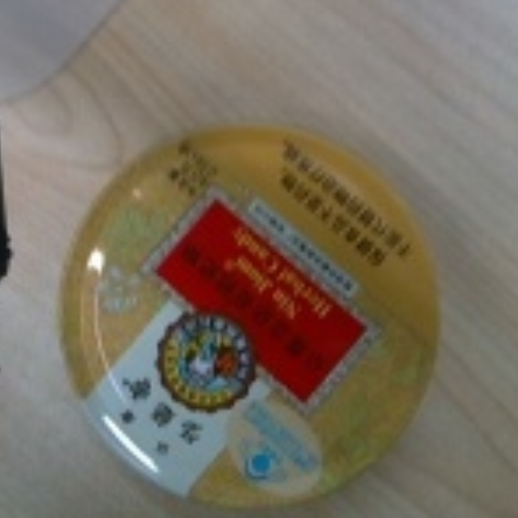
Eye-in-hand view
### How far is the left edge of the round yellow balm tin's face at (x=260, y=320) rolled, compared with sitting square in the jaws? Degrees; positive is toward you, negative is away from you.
-3

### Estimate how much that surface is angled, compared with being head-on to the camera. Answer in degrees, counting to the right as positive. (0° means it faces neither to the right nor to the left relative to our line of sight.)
1

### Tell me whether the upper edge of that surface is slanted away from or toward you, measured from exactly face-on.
toward

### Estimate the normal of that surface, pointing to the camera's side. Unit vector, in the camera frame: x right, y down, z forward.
[0.02, 0.11, -0.99]

